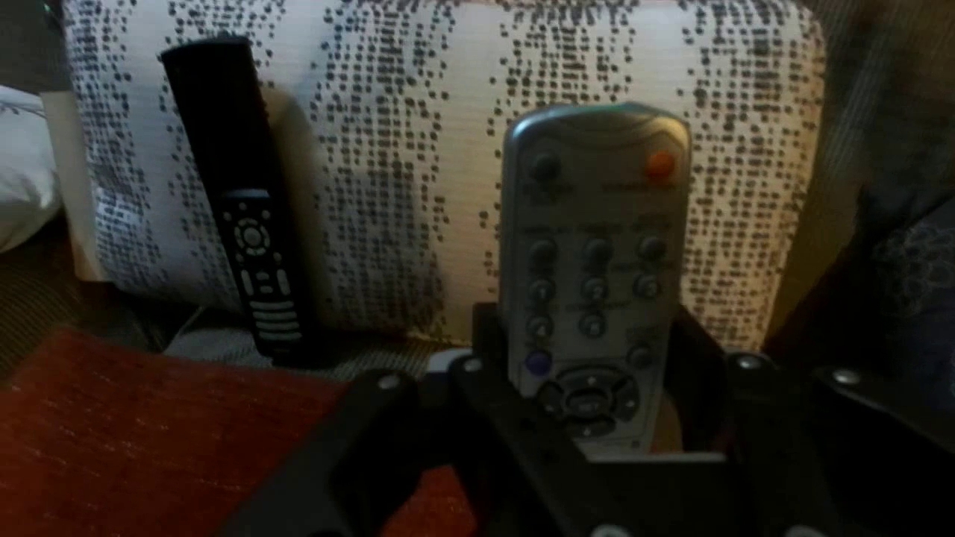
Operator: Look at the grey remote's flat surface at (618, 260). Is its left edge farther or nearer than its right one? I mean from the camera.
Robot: Nearer.
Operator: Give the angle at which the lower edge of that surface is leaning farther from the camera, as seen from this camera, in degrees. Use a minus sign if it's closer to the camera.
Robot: 18
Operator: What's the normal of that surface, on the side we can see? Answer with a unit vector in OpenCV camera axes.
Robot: [0.08, 0.30, -0.95]
